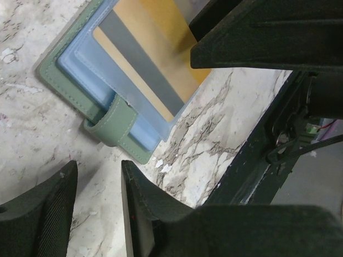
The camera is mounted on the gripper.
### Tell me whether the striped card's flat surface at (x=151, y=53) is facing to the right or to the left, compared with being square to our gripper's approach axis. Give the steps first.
Normal (right, down, forward): x=0.67, y=0.22, z=-0.71
Fingers: x=-0.17, y=-0.75, z=0.64
Result: To the right.

